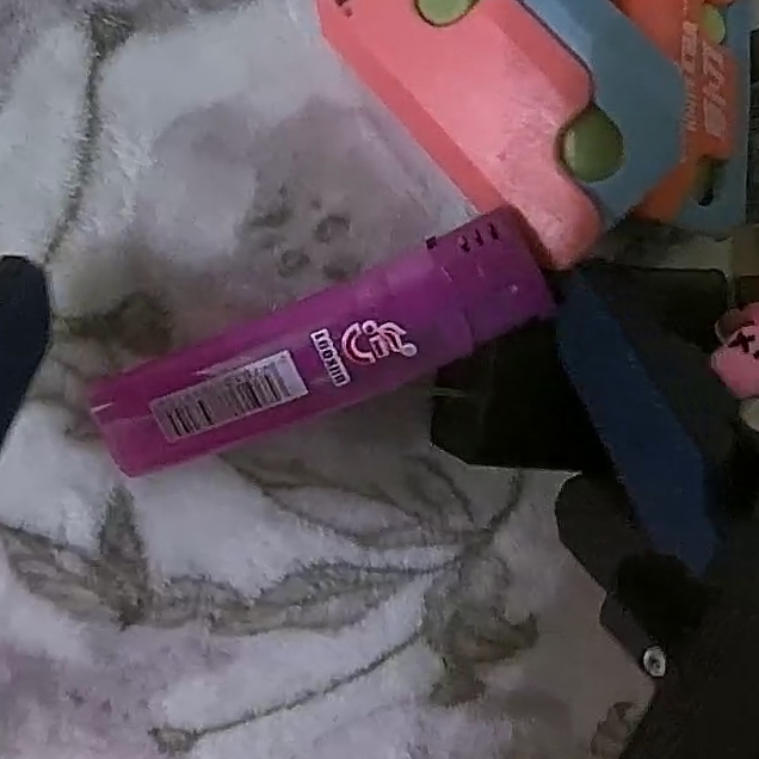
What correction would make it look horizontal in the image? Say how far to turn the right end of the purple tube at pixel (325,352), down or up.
Turn it down by 24°.

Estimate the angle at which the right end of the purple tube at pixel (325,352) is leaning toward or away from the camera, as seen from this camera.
Toward the camera by 10°.

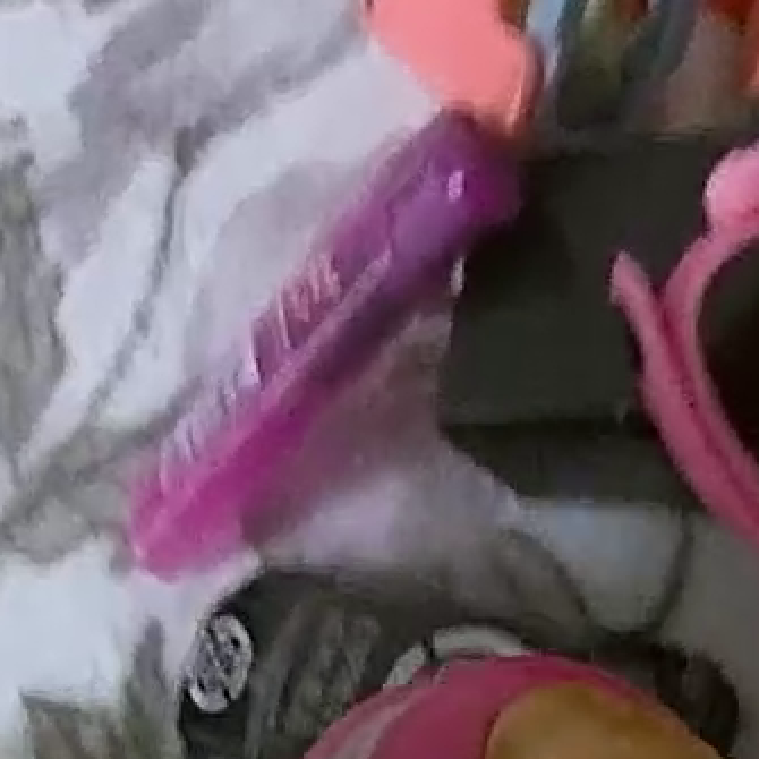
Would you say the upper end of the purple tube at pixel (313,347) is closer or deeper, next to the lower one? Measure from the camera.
Closer.

